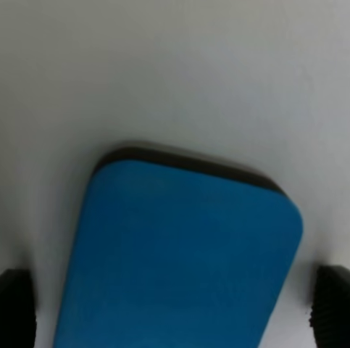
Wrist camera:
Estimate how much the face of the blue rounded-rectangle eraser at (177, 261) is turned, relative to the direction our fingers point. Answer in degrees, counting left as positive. -1
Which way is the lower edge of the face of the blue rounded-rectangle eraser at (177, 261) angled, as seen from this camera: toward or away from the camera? Away from the camera
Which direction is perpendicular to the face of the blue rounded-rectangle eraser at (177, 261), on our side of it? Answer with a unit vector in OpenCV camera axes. [0.06, 0.33, -0.94]
